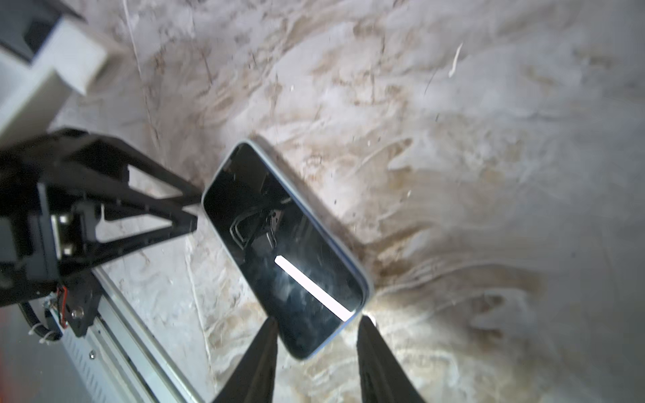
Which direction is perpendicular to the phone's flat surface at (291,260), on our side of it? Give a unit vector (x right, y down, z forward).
(-0.40, -0.04, -0.92)

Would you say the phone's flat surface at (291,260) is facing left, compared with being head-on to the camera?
Yes

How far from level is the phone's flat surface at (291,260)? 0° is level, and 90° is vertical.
0°

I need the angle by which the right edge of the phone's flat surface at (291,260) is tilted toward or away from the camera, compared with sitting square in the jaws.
25° toward

